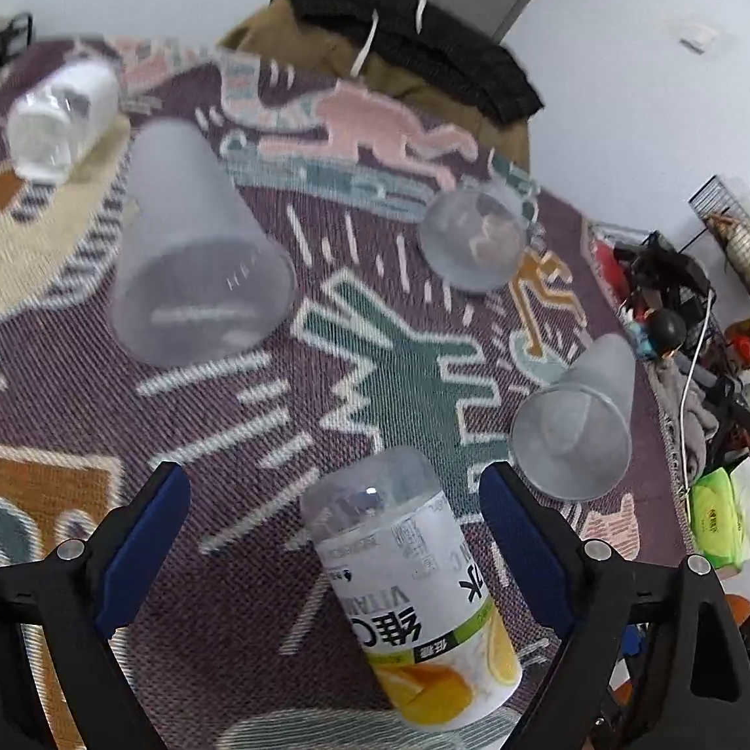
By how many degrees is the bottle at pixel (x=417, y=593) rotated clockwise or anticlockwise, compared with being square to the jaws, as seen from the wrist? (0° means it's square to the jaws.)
anticlockwise by 28 deg
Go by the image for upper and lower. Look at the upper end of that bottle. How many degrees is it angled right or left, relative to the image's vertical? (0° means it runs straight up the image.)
left by 25 deg
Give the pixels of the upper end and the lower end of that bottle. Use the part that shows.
(x=357, y=461) and (x=477, y=720)
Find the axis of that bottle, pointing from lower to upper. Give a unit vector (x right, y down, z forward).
(-0.42, -0.86, 0.28)
